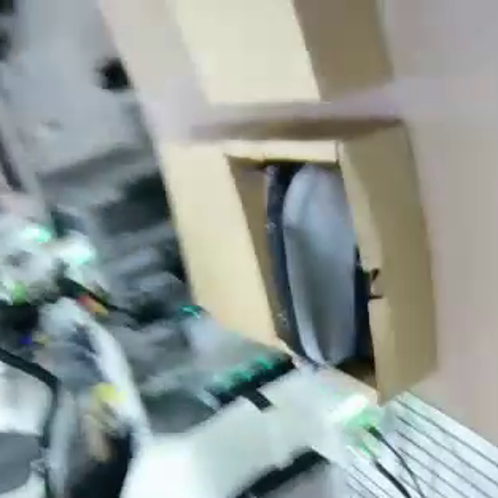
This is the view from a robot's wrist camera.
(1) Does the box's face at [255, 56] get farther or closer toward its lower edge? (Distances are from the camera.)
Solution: farther
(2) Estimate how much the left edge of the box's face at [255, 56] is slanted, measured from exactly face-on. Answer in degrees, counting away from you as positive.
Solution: 53
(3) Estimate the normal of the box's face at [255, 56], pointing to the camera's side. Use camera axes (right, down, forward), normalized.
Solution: x=-0.80, y=0.38, z=-0.47
